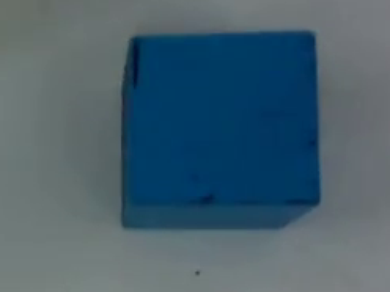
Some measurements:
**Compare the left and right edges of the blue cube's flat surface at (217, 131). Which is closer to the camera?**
left

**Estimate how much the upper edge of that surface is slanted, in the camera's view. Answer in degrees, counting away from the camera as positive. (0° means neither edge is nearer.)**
14

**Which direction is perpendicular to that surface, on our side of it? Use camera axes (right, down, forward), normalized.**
(0.13, -0.22, -0.97)

